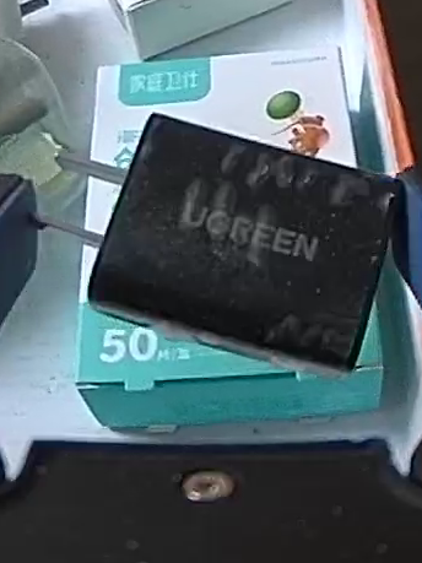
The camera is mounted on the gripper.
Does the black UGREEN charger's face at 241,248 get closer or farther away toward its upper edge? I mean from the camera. farther away
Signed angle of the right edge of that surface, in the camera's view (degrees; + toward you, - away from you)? 1
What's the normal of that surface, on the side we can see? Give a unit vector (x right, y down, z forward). x=-0.05, y=-0.16, z=-0.99
